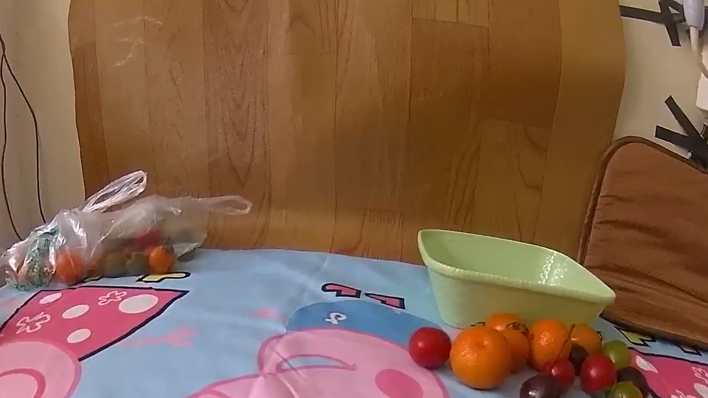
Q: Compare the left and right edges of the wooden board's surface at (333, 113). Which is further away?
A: Left
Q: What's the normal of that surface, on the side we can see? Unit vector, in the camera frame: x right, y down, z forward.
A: [-0.15, 0.24, -0.96]
